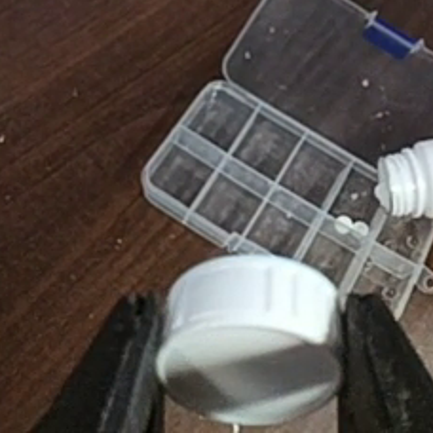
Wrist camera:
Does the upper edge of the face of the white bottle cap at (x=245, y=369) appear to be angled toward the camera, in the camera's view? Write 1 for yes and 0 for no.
1
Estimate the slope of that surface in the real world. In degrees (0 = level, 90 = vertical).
59 deg
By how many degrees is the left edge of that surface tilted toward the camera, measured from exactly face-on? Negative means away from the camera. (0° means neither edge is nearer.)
-4
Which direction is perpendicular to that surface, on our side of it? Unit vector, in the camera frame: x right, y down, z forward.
(-0.09, 0.64, -0.77)
